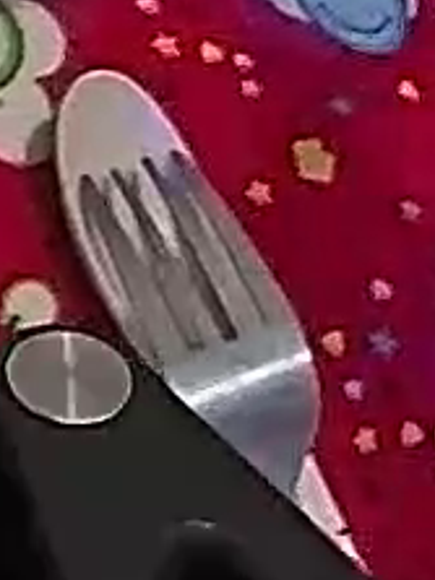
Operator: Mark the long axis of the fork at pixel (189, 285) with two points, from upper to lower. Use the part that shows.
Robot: (69, 84) and (302, 486)
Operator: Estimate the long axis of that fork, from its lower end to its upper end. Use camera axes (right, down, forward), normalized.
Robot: [-0.52, -0.81, 0.25]
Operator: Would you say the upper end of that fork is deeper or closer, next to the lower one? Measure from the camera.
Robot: deeper
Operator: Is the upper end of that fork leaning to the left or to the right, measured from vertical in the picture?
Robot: to the left
